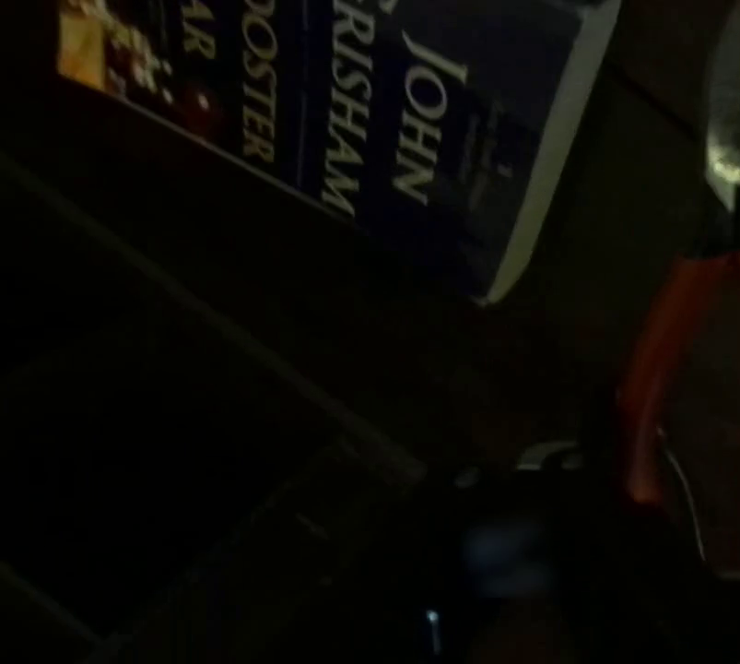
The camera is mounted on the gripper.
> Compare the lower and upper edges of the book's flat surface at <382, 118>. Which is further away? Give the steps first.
Normal (right, down, forward): (-0.61, 0.49, -0.62)
Result: The lower edge
